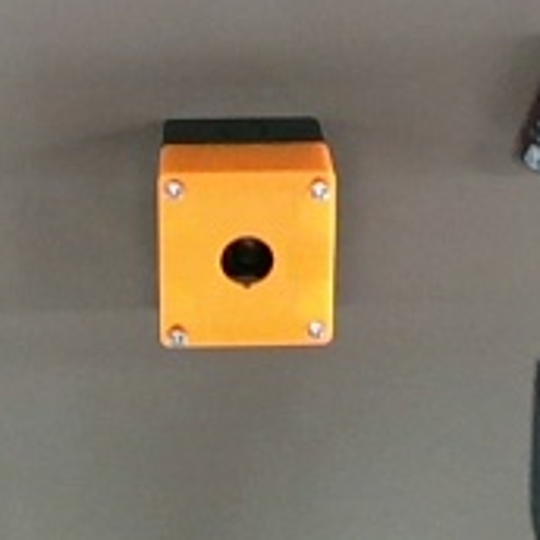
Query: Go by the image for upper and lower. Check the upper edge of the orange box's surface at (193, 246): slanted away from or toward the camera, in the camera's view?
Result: Toward the camera
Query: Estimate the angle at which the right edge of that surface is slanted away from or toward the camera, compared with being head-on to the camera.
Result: 1° away from the camera
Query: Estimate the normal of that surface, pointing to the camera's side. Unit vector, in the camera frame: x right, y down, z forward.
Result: (0.07, 0.45, -0.89)
